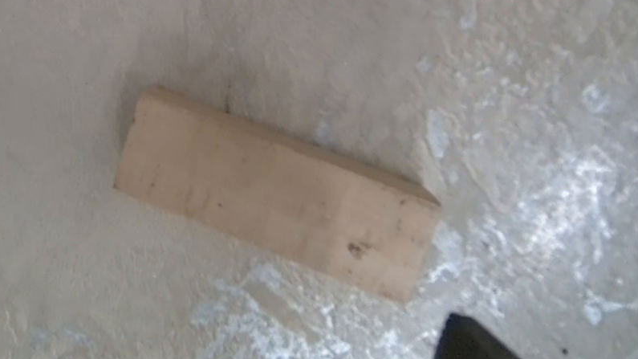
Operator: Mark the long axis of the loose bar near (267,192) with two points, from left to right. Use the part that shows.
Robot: (125,132) and (428,260)
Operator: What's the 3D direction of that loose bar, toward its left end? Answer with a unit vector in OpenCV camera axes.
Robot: x=-0.92, y=-0.34, z=-0.19
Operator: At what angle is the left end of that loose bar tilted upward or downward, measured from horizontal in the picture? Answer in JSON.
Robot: {"direction": "up", "degrees": 23}
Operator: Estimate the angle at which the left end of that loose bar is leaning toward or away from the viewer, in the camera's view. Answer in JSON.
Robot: {"direction": "toward", "degrees": 7}
